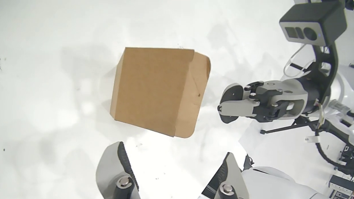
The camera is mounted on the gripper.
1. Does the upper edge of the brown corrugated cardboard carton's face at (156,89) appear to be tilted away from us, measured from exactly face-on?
yes
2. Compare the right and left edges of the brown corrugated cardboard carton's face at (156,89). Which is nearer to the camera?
right
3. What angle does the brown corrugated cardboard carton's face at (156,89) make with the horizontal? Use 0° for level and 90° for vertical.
44°
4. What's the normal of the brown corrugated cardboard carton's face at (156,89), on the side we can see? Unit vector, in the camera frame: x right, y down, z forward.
x=-0.25, y=-0.20, z=-0.95
